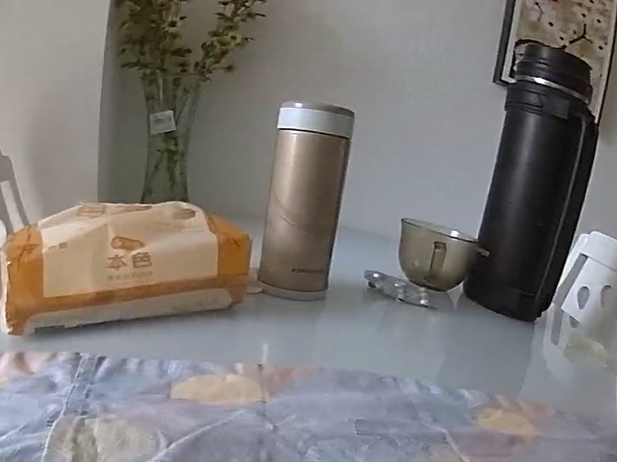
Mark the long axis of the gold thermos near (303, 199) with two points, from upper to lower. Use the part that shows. (312, 102) and (294, 298)
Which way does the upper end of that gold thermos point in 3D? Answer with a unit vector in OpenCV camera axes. [0.10, -0.99, -0.13]
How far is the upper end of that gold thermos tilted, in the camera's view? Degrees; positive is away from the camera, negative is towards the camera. -4
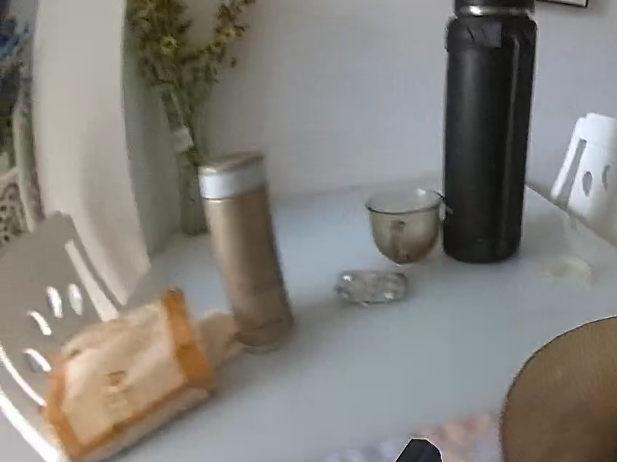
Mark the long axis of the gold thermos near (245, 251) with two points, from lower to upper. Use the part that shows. (271, 345) and (228, 155)
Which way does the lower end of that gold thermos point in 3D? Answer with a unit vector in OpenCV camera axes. [0.19, 0.94, 0.30]
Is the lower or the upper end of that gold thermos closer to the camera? the upper end
